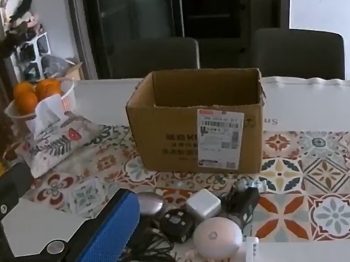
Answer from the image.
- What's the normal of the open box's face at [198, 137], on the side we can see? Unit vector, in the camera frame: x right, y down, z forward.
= [-0.21, 0.60, -0.77]
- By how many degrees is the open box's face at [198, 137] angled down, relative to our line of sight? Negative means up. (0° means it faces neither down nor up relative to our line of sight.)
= 39
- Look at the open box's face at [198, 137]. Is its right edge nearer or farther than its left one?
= Nearer
